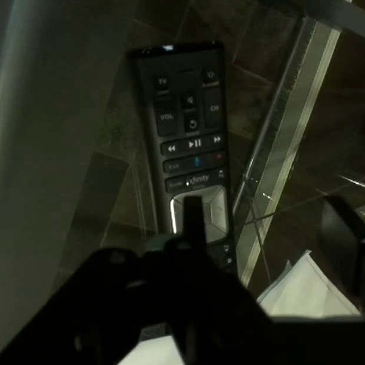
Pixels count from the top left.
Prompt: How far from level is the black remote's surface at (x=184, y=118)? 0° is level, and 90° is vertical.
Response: 6 deg

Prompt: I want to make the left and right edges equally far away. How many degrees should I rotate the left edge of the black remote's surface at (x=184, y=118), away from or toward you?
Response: turn it 17 deg away from me

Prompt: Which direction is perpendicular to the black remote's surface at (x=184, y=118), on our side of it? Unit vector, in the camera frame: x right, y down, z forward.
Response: (0.28, 0.27, -0.92)

